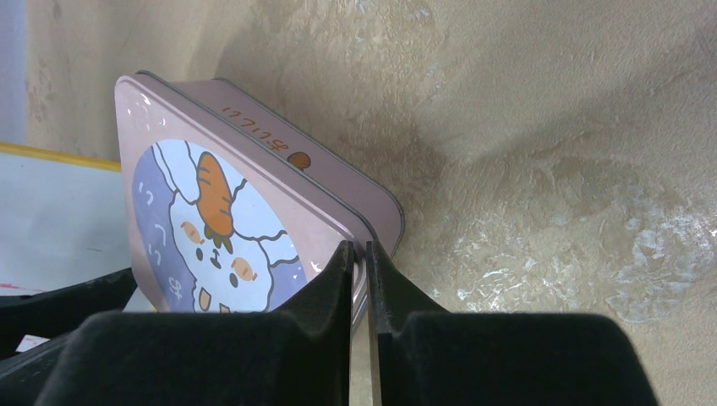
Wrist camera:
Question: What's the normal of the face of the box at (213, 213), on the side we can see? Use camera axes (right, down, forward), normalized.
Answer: [-0.54, 0.35, -0.77]

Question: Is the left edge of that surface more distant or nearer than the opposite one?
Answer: more distant

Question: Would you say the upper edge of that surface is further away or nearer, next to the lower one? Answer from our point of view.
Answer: nearer

